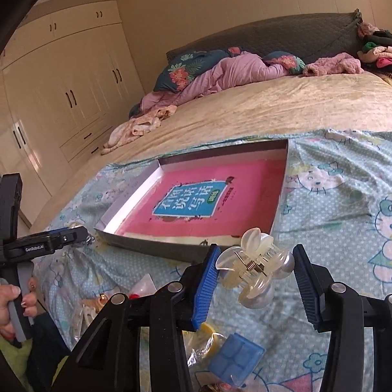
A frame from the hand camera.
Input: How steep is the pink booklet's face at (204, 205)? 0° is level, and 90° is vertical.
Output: 1 deg
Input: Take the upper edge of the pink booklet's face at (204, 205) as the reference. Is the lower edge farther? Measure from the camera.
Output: no
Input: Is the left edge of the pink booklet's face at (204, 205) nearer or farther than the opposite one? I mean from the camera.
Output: farther
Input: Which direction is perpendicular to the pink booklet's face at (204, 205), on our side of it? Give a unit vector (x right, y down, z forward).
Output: x=-0.39, y=-0.77, z=-0.51
